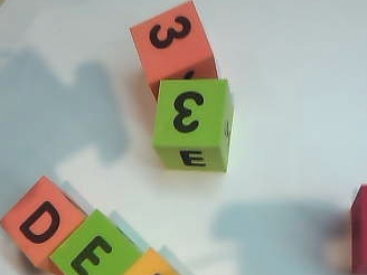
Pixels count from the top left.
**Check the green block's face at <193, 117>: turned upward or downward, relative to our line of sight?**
up

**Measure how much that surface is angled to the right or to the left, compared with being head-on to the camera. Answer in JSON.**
{"direction": "left", "degrees": 10}

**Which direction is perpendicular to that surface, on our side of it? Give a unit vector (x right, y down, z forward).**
x=-0.17, y=-0.38, z=-0.91

